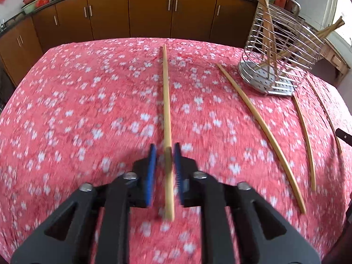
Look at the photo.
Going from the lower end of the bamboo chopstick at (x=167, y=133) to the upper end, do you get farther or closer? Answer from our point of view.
farther
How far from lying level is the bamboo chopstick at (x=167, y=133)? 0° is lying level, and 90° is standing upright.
0 degrees
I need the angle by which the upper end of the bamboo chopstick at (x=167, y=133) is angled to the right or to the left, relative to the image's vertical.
to the left by 2 degrees
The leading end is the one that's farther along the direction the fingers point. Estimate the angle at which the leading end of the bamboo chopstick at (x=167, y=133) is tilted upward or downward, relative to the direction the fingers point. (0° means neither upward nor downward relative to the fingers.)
upward by 37 degrees
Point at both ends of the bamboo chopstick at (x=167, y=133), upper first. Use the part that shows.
(x=164, y=44) and (x=169, y=221)
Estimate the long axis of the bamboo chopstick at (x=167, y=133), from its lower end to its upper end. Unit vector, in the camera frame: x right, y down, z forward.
x=-0.06, y=-0.87, z=0.48
